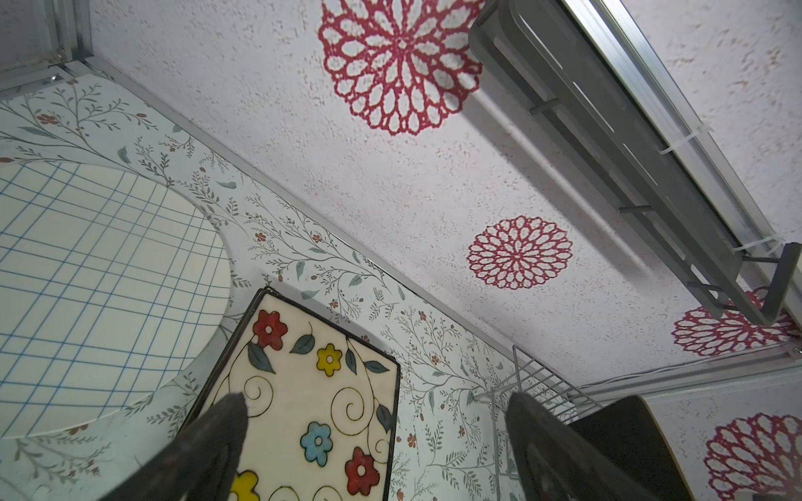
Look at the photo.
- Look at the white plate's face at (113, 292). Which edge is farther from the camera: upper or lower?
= The upper edge.
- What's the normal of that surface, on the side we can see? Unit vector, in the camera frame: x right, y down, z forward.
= x=0.61, y=-0.49, z=-0.62
